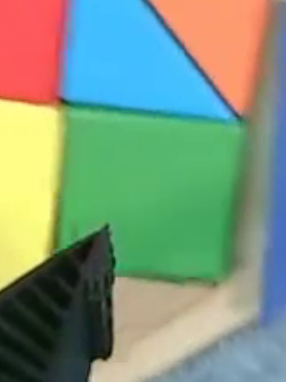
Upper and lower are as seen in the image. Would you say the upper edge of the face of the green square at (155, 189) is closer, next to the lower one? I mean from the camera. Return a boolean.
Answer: true
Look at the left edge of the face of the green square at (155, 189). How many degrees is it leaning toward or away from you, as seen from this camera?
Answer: away by 5°
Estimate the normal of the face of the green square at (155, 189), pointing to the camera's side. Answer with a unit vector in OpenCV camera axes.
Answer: (-0.10, 0.40, -0.91)
